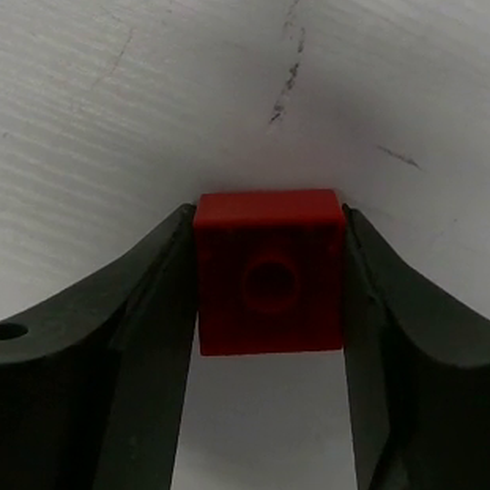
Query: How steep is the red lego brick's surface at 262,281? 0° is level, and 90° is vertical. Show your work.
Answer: Normal (right, down, forward): x=-0.04, y=0.40, z=-0.92
Up: x=-0.03, y=0.40, z=-0.92
Result: 0 degrees
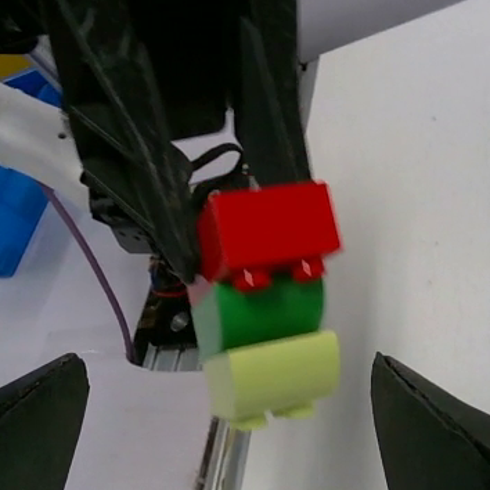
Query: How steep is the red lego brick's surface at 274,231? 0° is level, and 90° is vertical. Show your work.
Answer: Normal (right, down, forward): x=0.21, y=-0.22, z=-0.95
Up: x=-0.52, y=-0.55, z=-0.65
Result: 51 degrees
